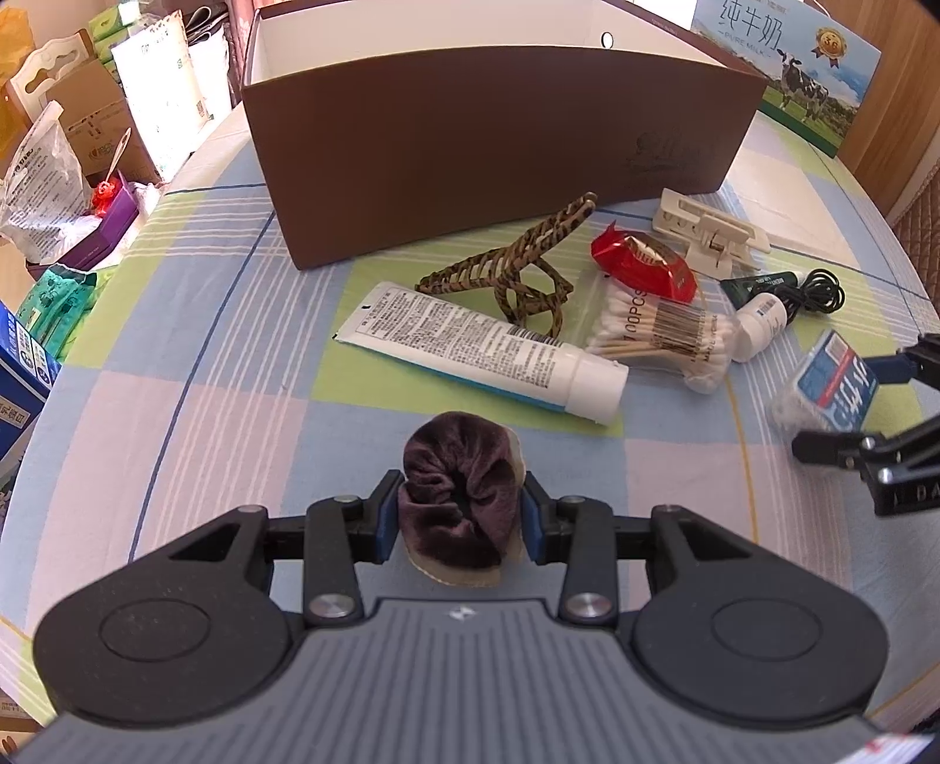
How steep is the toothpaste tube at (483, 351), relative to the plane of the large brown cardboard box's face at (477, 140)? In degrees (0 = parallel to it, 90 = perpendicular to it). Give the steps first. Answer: Ends: left (345, 302); right (620, 402)
Axis, right to left (right, down, forward): (-0.87, -0.35, 0.35)
Other normal: (0.27, 0.85, -0.45)
Result: 43°
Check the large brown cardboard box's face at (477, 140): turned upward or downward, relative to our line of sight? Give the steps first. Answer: Normal (right, down, forward): (0.27, 0.85, -0.45)
Result: down
